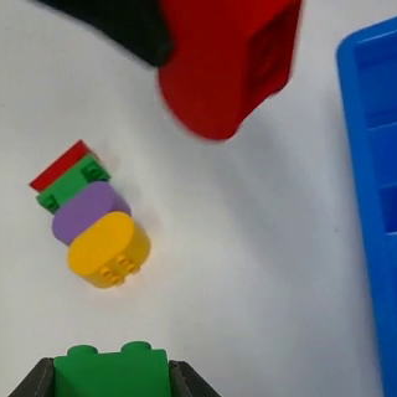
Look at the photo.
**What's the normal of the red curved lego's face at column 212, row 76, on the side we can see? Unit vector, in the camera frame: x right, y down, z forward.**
(-0.58, 0.59, -0.56)

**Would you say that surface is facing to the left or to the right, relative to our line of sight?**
Left.

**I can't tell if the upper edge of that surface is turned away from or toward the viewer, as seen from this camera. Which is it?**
Toward.

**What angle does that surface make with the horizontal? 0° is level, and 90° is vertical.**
69°.

